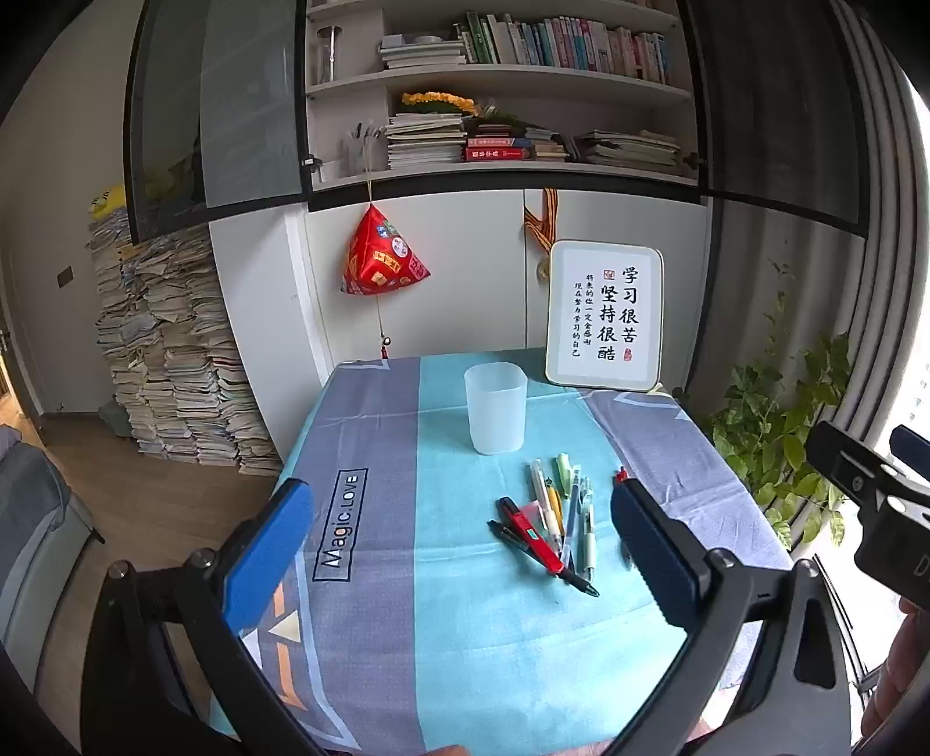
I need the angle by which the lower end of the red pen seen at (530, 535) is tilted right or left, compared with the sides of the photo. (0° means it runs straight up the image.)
38 degrees right
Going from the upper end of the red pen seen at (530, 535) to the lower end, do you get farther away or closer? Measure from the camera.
closer
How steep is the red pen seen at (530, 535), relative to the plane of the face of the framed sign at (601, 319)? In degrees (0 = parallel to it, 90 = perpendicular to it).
55 degrees
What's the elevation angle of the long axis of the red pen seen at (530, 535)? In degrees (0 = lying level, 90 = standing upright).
13 degrees
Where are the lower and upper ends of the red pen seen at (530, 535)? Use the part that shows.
(559, 573) and (502, 498)
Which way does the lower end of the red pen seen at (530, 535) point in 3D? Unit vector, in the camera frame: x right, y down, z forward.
x=0.30, y=0.24, z=-0.92
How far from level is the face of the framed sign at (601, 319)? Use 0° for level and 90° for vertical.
65 degrees
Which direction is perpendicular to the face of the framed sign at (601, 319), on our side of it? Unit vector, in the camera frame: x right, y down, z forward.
x=-0.27, y=0.08, z=-0.96
